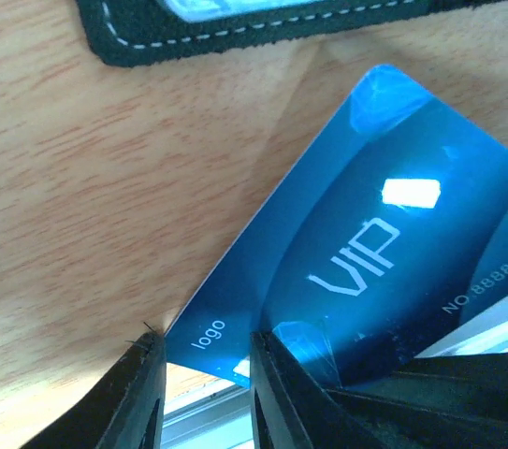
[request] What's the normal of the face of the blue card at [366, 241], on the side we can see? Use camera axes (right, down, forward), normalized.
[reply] (0.13, 0.42, -0.90)
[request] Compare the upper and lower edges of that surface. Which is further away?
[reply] Lower
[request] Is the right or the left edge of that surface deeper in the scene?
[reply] Right
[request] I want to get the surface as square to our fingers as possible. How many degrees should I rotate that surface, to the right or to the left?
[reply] Turn it 2 degrees left
